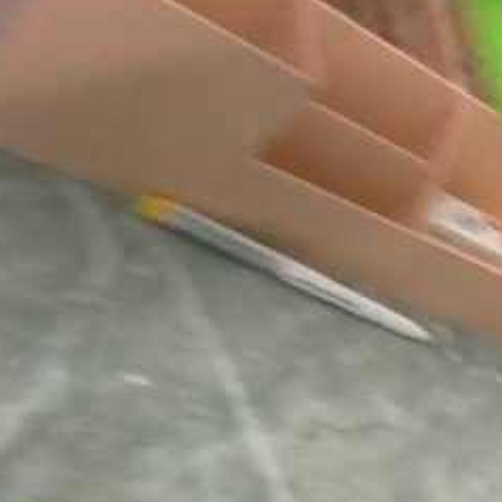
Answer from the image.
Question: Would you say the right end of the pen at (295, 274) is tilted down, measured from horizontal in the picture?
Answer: Yes

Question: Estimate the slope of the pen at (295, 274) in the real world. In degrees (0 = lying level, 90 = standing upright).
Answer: 1 degree

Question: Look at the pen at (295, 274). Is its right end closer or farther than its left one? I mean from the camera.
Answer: Farther

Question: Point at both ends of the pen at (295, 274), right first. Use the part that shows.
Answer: (431, 340) and (136, 198)

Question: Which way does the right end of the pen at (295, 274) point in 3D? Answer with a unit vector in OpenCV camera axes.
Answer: [0.86, 0.44, 0.26]

